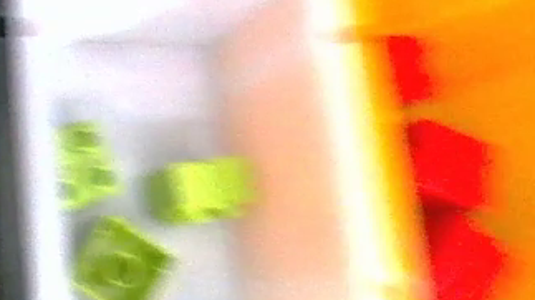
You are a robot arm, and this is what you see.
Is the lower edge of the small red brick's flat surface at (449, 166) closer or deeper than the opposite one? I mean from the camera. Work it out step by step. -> Normal (right, down, forward): (0.56, -0.20, -0.81)
Result: Closer
